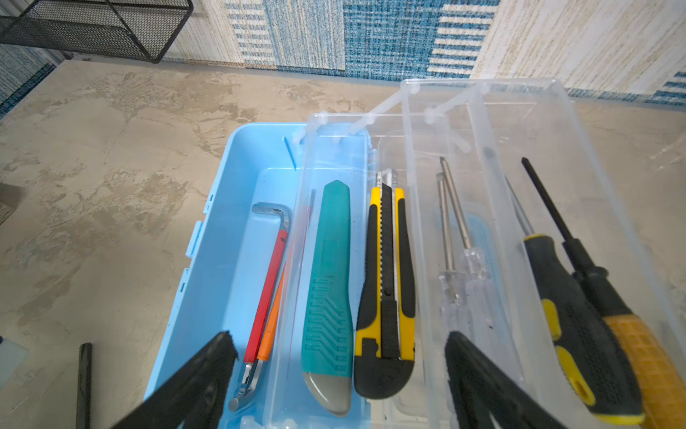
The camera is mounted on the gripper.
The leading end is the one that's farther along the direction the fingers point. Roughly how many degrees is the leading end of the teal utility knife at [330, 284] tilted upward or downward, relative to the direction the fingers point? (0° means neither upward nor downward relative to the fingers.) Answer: upward by 33 degrees
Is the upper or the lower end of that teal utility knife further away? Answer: the upper end
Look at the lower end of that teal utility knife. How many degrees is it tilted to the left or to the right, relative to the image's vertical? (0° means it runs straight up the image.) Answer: to the left by 3 degrees
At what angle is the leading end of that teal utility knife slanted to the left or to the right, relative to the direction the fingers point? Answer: to the right by 3 degrees
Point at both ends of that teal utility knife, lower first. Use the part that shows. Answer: [322, 416] and [335, 180]
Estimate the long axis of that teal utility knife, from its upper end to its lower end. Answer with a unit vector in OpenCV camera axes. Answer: [-0.03, 0.87, -0.49]
